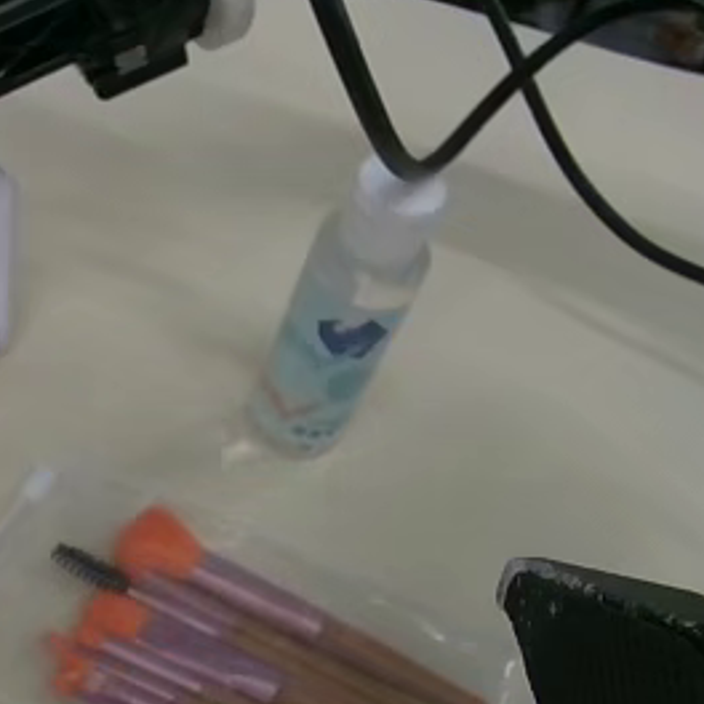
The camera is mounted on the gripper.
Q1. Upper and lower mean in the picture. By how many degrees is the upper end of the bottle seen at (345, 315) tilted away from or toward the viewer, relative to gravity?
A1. away from the viewer by 4°

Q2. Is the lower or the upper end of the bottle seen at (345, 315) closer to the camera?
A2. the upper end

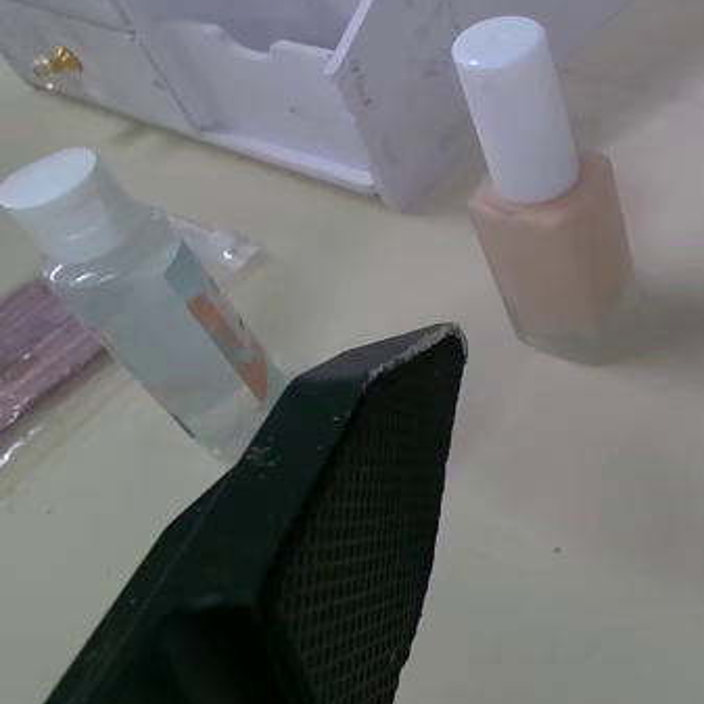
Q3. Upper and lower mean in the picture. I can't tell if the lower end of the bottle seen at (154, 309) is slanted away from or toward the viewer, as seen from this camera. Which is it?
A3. away from the viewer

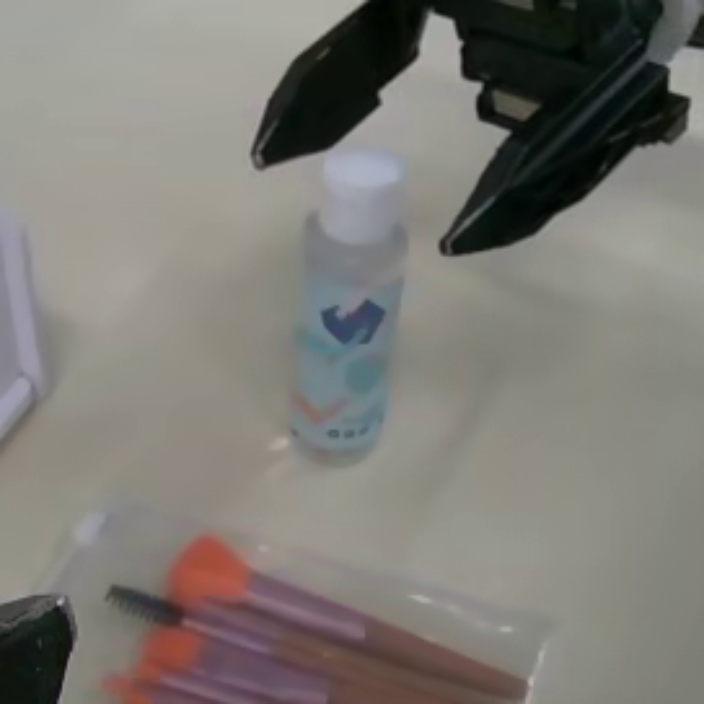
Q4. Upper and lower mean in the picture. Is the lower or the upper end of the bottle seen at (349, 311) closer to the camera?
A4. the upper end

